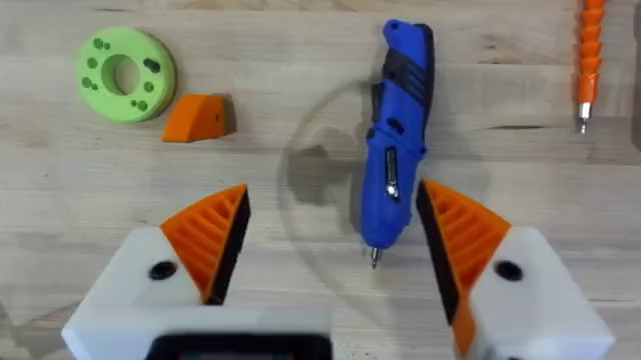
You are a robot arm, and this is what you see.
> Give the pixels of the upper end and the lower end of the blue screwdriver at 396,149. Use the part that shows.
419,21 and 375,268
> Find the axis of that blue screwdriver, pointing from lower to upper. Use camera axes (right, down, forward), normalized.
(0.15, -0.98, -0.12)
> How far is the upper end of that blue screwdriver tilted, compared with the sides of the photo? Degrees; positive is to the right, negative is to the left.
10
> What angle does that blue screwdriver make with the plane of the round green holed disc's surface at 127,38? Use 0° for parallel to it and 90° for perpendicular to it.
3°
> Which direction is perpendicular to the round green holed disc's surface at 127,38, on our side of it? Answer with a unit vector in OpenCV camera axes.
(-0.06, 0.17, -0.98)
